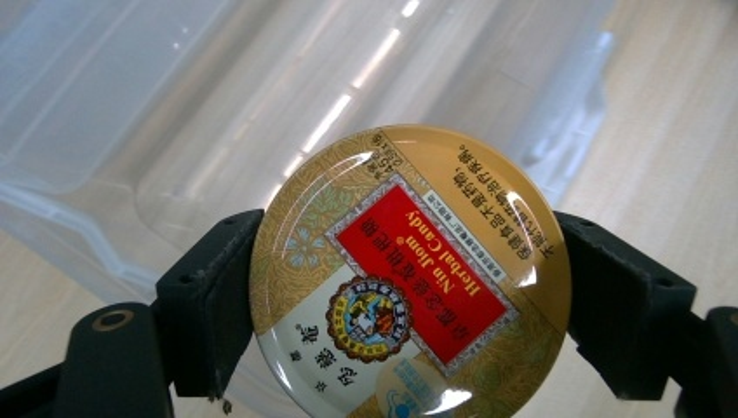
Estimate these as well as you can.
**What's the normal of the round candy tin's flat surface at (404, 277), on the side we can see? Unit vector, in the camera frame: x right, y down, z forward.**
[-0.01, -0.05, -1.00]

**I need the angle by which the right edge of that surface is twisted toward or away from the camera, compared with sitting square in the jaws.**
0 degrees

